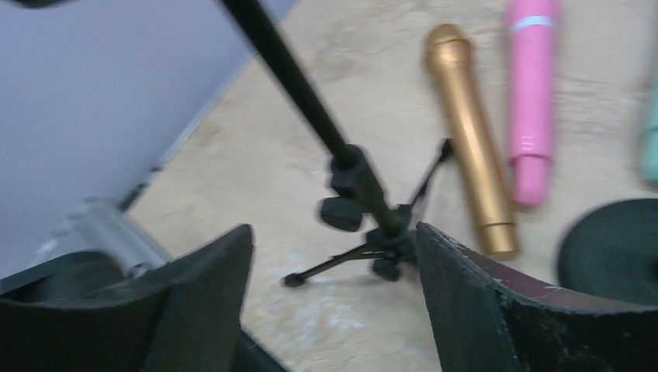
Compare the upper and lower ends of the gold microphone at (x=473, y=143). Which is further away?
Upper
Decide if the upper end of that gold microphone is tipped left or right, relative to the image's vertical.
Left
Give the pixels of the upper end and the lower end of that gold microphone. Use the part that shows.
(x=440, y=25) and (x=504, y=259)
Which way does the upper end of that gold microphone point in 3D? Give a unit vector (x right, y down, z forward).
[-0.04, -0.89, 0.45]
